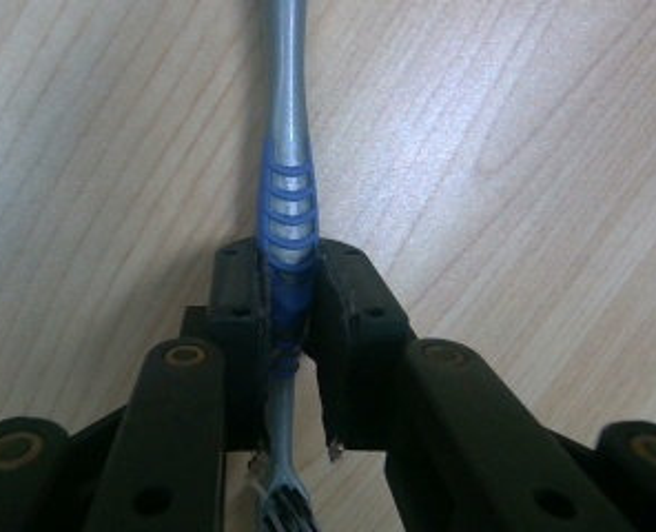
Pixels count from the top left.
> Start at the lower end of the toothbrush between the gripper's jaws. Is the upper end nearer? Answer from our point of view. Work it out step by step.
Ends: upper (291, 0); lower (279, 531)
Axis, lower to upper (right, down, forward): [0.04, -0.98, -0.18]
Result: Yes
